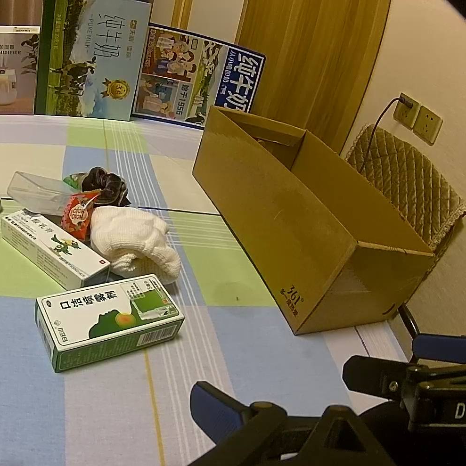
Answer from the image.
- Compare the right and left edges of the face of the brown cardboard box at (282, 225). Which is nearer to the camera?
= The right edge
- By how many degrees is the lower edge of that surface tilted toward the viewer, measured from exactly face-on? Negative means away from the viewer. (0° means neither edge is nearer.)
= 2
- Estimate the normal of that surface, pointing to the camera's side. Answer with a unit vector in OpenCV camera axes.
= (-0.83, -0.01, -0.55)
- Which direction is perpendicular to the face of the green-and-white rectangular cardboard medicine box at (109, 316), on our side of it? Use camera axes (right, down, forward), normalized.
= (0.38, -0.78, -0.49)
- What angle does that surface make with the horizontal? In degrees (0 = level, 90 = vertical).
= 0 deg
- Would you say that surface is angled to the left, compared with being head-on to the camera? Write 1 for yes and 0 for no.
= 0
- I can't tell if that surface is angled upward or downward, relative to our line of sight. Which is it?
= Up
